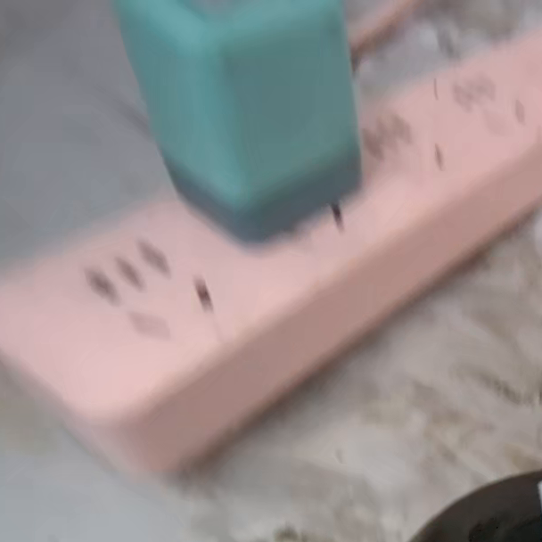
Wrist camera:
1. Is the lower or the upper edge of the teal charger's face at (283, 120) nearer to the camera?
The upper edge
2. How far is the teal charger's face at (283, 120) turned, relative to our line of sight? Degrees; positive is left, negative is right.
-41
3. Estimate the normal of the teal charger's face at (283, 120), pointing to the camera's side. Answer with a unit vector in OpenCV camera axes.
[0.60, 0.47, -0.65]
